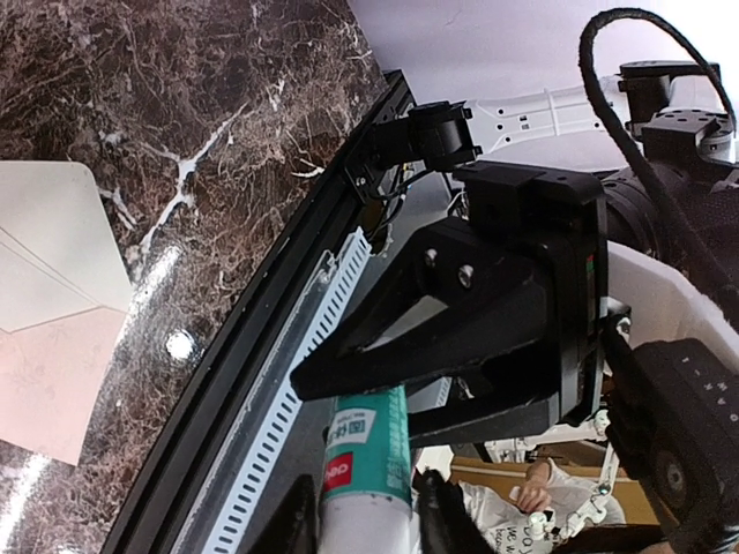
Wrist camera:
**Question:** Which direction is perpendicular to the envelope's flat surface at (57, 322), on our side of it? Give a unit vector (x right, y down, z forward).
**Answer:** (0.86, -0.04, -0.52)

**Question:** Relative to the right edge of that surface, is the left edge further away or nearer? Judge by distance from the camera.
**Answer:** nearer

